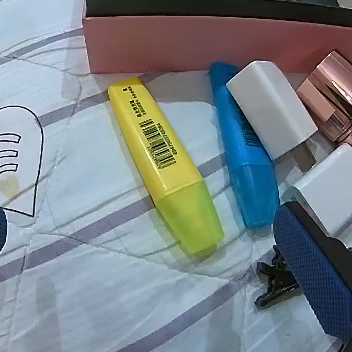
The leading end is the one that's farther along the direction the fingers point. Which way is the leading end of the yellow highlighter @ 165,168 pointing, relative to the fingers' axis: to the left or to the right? to the left
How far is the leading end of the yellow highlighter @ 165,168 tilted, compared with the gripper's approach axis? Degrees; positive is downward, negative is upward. -40
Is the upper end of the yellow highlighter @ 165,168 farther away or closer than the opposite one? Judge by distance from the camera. farther away
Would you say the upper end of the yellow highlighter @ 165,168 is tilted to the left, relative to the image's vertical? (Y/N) Y
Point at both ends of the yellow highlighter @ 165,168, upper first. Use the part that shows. 122,80 and 209,255
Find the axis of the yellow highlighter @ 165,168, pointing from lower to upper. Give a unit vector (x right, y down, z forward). x=-0.43, y=-0.85, z=0.32
